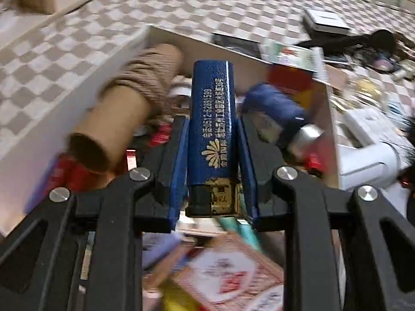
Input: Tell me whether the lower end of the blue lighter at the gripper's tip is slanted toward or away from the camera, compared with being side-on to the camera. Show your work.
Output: Ends: lower (212,217); upper (213,60)
Axis, upper to lower (right, down, forward): (-0.02, 0.96, -0.28)
Result: toward the camera
